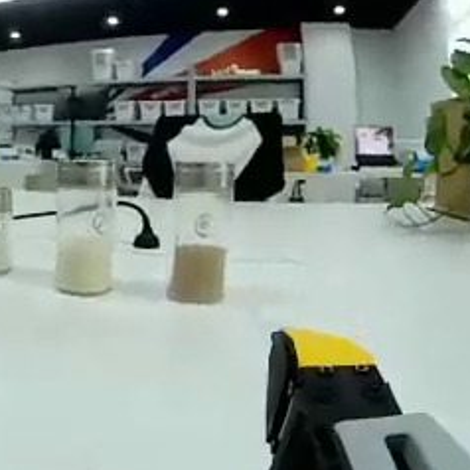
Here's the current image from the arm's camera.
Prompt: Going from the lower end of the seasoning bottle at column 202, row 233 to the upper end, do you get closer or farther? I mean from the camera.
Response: Closer

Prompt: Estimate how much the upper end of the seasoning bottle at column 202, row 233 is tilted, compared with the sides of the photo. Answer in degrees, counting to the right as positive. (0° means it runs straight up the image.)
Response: 1

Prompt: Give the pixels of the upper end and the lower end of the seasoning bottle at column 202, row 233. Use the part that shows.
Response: column 201, row 162 and column 199, row 303

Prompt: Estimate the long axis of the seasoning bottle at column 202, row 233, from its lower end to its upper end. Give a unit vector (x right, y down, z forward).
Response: [0.01, -0.98, -0.19]

